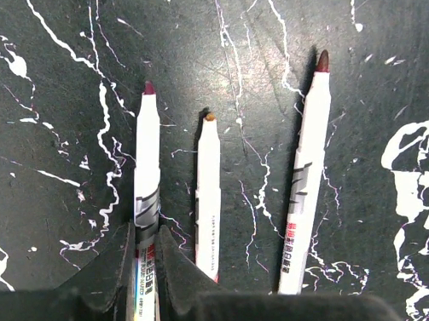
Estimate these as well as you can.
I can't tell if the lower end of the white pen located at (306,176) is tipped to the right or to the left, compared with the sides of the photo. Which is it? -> Left
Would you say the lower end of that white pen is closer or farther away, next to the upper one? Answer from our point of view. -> Farther away
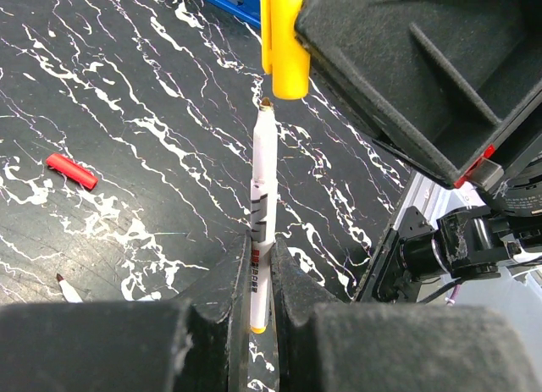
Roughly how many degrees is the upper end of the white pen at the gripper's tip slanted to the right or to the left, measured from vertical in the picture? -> 2 degrees right
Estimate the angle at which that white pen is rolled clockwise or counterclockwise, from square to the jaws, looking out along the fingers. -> 2 degrees CW
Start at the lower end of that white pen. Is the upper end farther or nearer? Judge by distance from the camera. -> Nearer
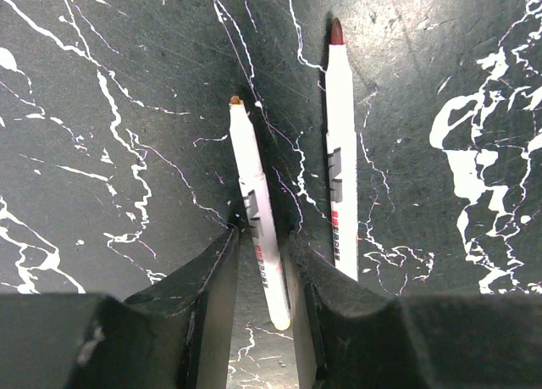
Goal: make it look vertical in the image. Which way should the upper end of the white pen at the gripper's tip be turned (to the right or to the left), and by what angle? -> Turn it 12 degrees right
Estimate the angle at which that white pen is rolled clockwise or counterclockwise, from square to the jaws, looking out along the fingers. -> 9 degrees CCW
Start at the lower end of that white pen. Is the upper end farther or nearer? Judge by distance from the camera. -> Nearer
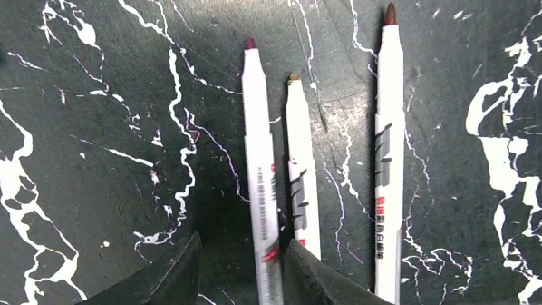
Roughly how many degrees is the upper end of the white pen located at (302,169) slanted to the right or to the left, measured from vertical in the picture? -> 5 degrees left
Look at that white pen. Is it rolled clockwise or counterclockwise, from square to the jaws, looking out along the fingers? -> CCW
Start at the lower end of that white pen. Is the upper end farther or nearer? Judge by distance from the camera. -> Nearer
